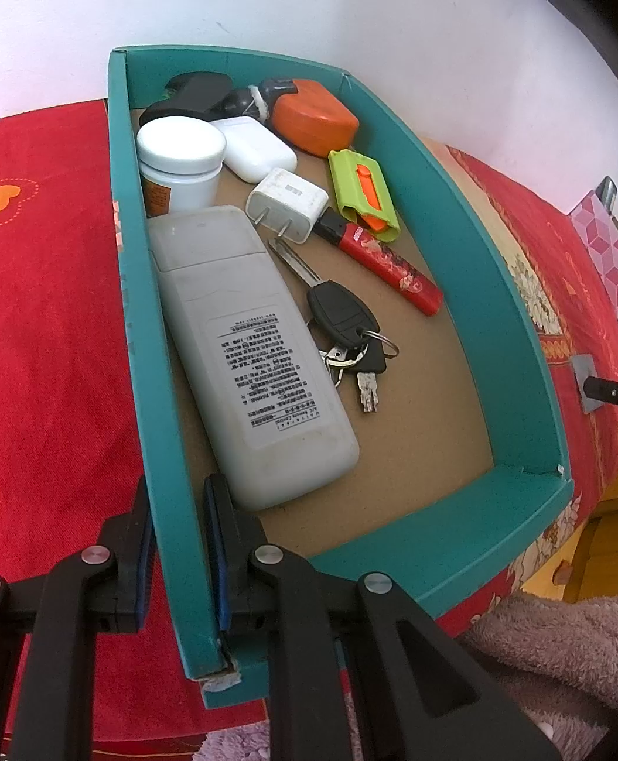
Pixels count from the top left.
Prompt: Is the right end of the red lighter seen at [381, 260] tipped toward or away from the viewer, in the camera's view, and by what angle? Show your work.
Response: Ends: right [440, 307]; left [318, 219]
Axis, left to right (right, down, forward): (0.82, 0.55, 0.14)
Result: away from the viewer by 8°

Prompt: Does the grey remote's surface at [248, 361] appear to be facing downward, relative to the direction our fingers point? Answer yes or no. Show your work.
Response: Normal (right, down, forward): (0.39, -0.30, -0.87)
Fingers: (-0.35, -0.23, 0.91)
Result: no

